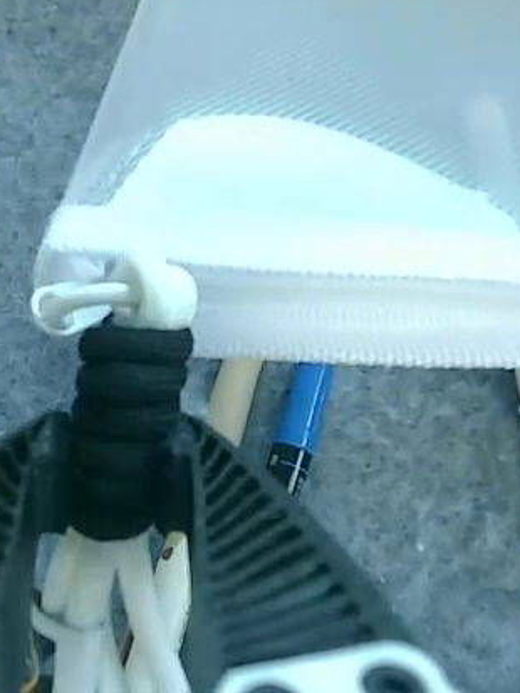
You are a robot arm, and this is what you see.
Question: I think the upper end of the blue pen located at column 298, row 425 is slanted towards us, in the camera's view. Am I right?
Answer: no

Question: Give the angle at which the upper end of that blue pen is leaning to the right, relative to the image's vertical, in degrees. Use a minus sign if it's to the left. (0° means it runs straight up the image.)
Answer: 15

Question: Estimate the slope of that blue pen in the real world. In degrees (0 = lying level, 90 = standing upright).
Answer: 1°

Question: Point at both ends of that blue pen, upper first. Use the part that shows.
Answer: column 315, row 361 and column 280, row 490

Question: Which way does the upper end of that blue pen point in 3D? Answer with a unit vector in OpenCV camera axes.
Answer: x=0.28, y=-0.88, z=0.39

